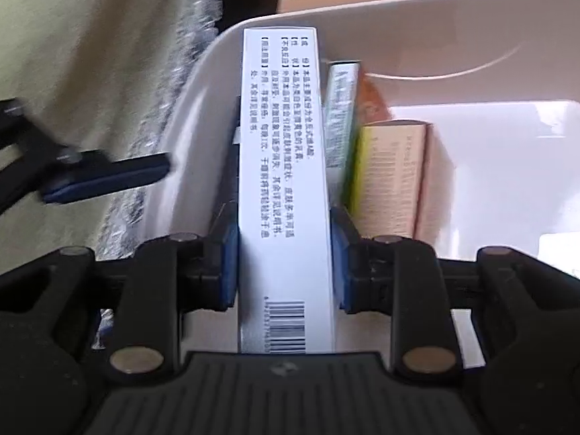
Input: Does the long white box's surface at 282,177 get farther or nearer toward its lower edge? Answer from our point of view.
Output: nearer
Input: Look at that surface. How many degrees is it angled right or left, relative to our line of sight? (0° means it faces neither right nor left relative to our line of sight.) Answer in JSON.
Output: {"direction": "none", "degrees": 0}
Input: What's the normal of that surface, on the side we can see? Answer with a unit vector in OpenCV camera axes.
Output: [0.02, -0.34, -0.94]
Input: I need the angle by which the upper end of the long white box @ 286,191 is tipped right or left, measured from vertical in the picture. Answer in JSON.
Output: {"direction": "left", "degrees": 1}
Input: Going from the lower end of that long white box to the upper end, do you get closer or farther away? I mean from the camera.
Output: farther away
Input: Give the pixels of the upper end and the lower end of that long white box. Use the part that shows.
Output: 283,27 and 288,353
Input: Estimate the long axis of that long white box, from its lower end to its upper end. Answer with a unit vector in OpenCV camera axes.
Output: [-0.02, -0.94, 0.34]
